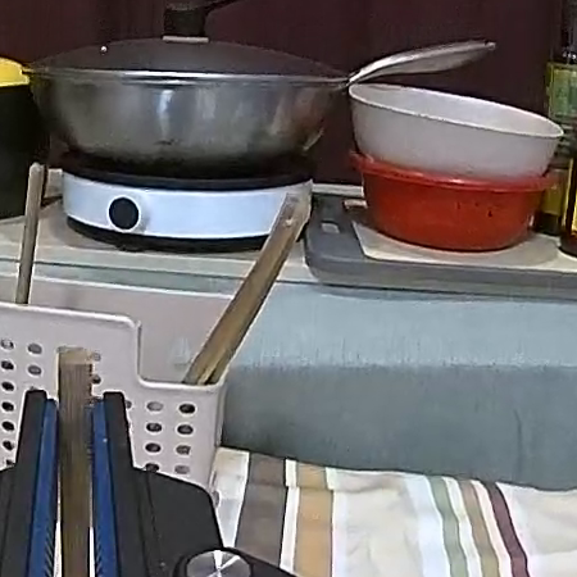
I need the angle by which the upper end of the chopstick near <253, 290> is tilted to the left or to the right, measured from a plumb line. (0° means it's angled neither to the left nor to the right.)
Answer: Right by 22 degrees.
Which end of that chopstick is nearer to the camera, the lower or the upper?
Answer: Upper.
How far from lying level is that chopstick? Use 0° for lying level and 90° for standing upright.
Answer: 59 degrees.
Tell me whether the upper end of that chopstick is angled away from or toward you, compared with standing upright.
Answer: Toward.
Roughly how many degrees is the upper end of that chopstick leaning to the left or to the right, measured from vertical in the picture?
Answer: Right by 30 degrees.
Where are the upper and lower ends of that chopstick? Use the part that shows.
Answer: <308, 190> and <196, 388>
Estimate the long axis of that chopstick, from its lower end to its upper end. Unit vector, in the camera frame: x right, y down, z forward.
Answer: (0.42, -0.69, -0.59)
